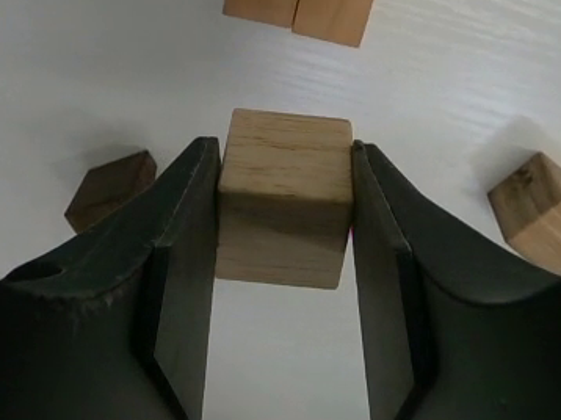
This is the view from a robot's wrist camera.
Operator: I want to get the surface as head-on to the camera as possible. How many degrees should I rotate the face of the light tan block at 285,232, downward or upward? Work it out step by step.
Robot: Normal (right, down, forward): x=-0.04, y=0.71, z=-0.70
Result: Turn it up by 47°.
